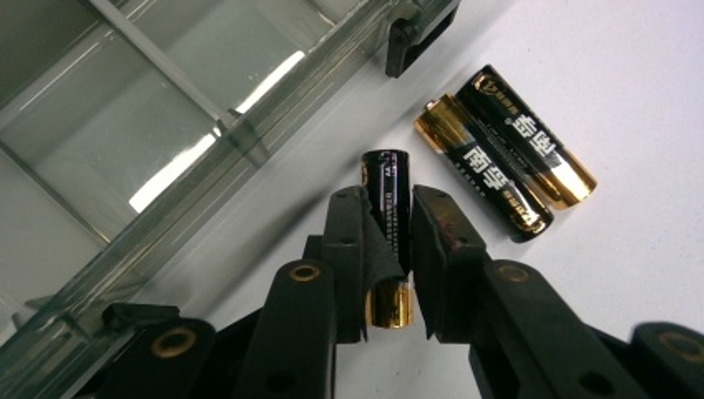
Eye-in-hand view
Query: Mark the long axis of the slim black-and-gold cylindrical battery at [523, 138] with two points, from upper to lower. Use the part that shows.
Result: [469, 79] and [581, 200]
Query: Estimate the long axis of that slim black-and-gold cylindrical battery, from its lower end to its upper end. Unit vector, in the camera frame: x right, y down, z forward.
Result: (-0.69, -0.73, 0.00)
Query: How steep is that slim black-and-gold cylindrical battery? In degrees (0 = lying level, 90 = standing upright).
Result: 0°
